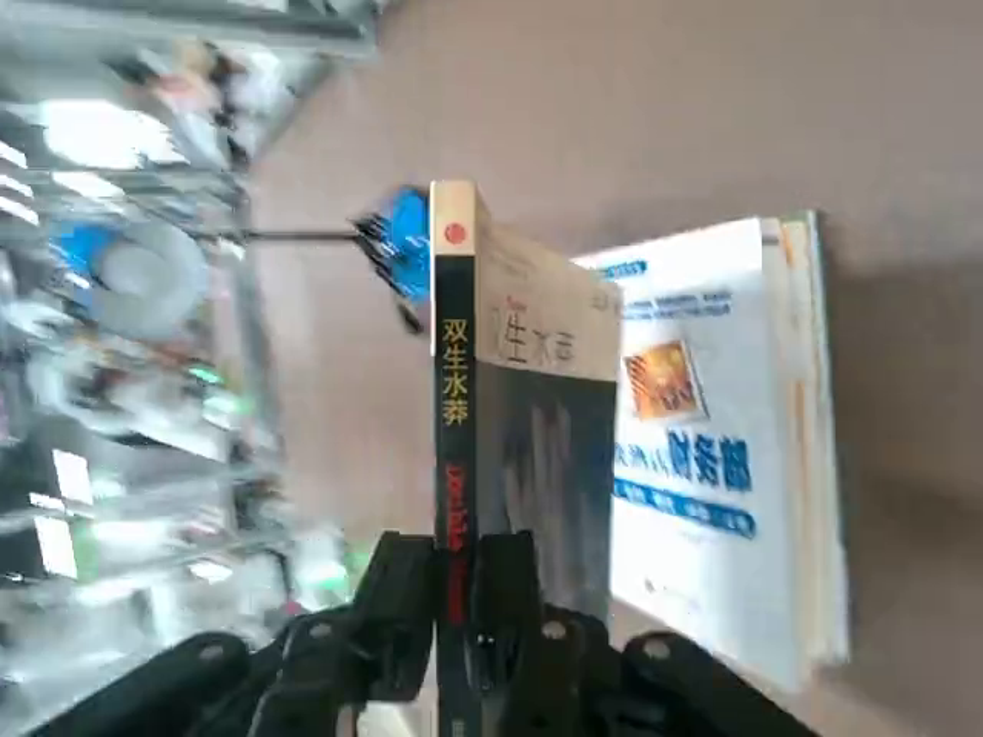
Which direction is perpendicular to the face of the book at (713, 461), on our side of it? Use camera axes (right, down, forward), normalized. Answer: [-0.87, 0.16, -0.47]
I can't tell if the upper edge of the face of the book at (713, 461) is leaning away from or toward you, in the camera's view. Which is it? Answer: toward me
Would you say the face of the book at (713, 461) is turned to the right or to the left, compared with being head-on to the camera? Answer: to the left
